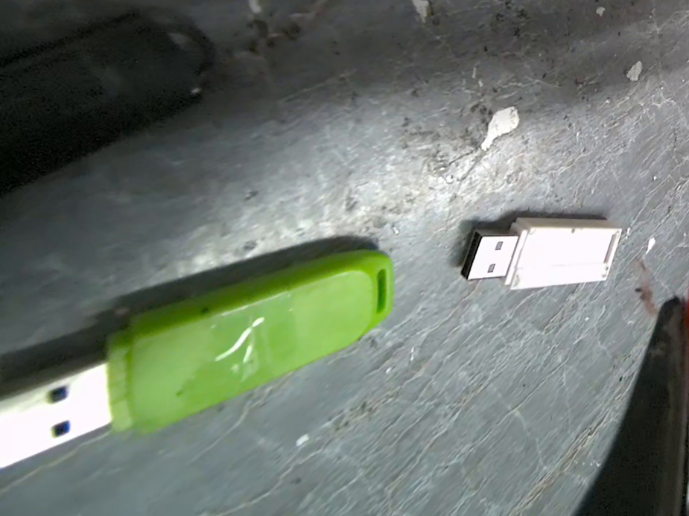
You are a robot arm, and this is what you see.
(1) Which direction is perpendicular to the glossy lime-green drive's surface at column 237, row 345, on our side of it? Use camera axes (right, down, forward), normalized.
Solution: [0.30, 0.41, -0.86]
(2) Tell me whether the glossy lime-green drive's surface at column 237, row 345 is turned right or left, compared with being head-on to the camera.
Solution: right
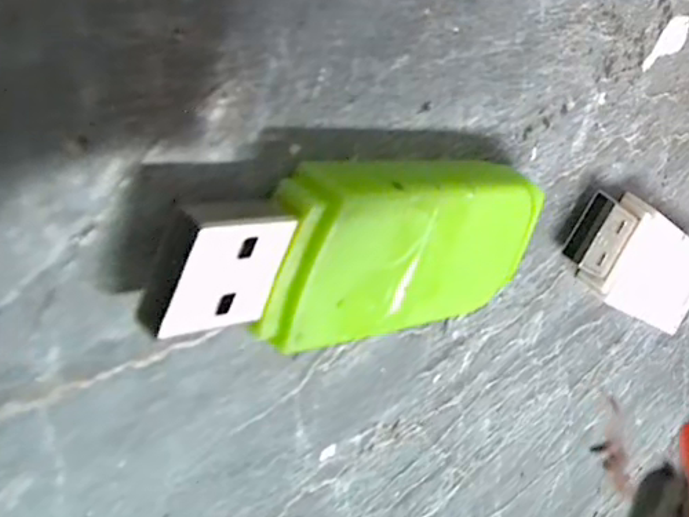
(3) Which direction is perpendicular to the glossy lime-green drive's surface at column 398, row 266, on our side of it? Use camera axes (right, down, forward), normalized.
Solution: [0.62, 0.49, -0.61]
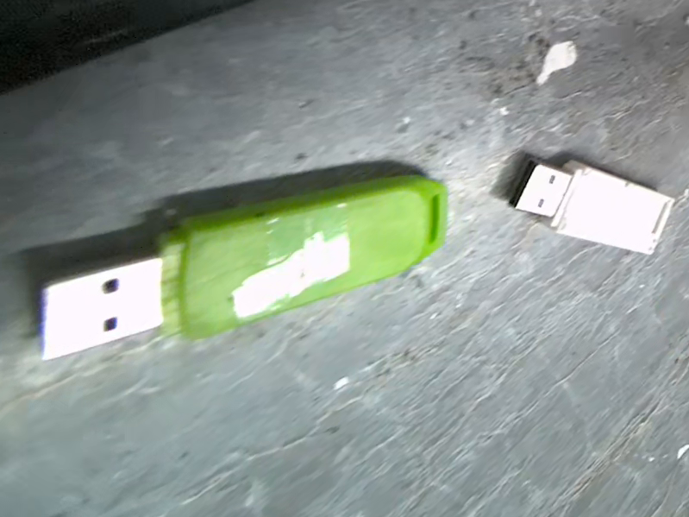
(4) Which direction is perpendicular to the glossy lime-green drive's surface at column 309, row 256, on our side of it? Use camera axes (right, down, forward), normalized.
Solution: [0.34, 0.35, -0.87]
